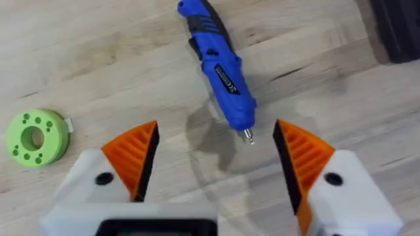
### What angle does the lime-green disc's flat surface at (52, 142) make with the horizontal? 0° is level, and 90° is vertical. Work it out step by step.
Normal (right, down, forward): x=-0.08, y=0.00, z=-1.00
Up: x=-0.07, y=0.00, z=-1.00
Result: 0 degrees

